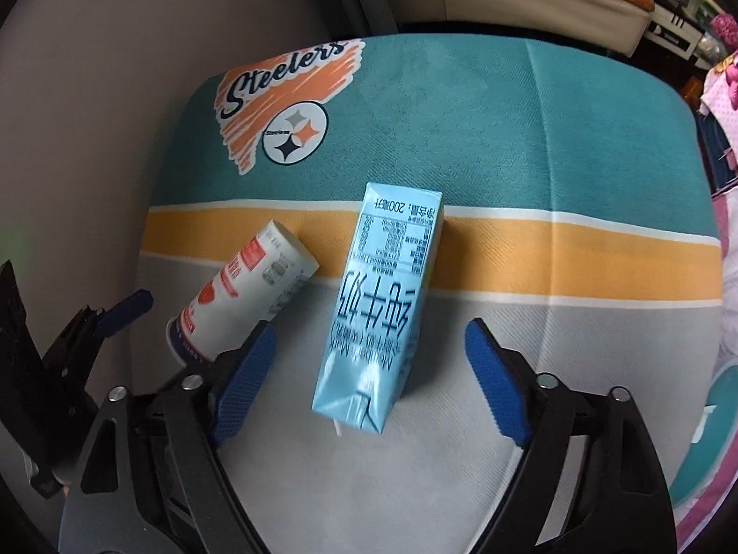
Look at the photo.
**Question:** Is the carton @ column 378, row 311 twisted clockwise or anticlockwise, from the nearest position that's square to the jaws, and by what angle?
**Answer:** clockwise by 13°

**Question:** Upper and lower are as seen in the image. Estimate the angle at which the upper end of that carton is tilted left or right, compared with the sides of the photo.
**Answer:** right by 13°

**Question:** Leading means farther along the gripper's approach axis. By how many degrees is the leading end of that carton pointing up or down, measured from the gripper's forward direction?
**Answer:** up by 70°

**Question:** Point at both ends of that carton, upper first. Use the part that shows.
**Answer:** column 405, row 184 and column 347, row 436

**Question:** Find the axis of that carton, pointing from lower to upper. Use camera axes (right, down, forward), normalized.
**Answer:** (0.22, -0.98, 0.00)

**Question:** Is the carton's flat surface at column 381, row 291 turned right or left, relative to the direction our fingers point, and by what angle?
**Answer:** left by 17°

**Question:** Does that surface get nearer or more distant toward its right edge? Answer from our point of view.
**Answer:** nearer

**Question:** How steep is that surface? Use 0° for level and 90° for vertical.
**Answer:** 1°

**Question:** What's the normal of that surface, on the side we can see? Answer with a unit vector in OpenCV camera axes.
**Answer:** (-0.27, -0.07, -0.96)

